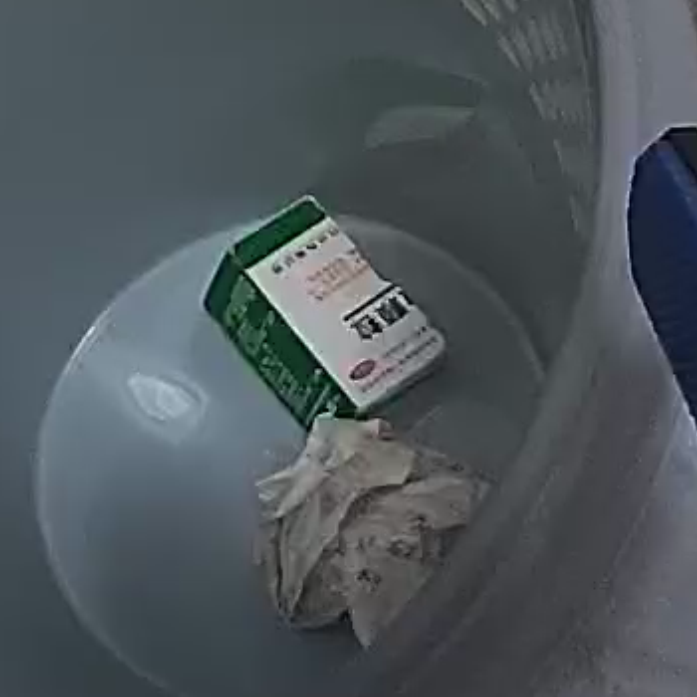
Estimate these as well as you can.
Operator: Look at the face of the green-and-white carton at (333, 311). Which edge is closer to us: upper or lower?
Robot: The lower edge
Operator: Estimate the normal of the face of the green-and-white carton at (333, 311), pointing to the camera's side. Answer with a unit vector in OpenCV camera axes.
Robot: [-0.14, -0.37, -0.92]
